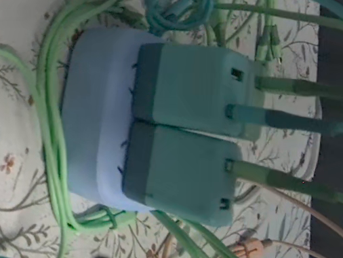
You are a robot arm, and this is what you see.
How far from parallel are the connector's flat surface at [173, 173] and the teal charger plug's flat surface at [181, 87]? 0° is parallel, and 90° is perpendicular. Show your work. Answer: Normal (right, down, forward): [-0.39, -0.10, -0.92]
Other normal: [-0.41, -0.18, -0.89]
Result: 5°.
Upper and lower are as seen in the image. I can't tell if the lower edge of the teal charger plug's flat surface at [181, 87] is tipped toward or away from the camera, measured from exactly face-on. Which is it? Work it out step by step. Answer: Normal (right, down, forward): [-0.41, -0.18, -0.89]
Result: Toward the camera.
